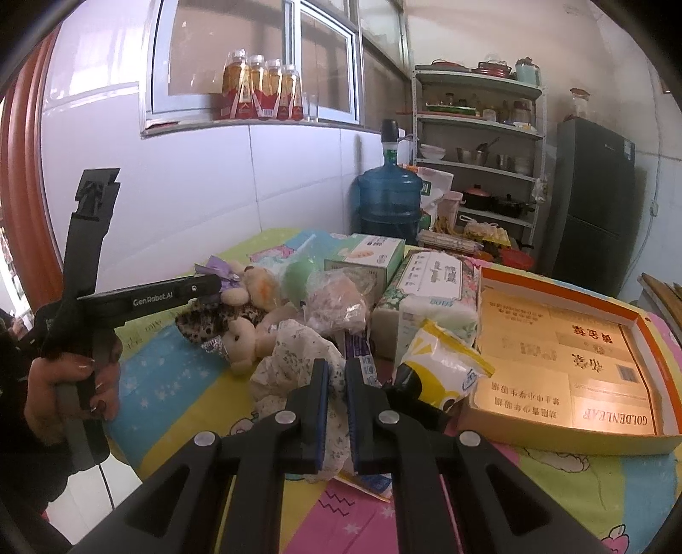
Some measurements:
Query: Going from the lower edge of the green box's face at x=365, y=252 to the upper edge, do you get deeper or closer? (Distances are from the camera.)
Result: deeper
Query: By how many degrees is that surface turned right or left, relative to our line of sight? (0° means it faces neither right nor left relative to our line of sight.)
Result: left by 6 degrees
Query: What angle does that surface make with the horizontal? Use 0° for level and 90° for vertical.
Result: 2 degrees
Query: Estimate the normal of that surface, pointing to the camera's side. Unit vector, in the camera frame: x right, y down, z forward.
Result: [-0.08, -0.88, -0.47]
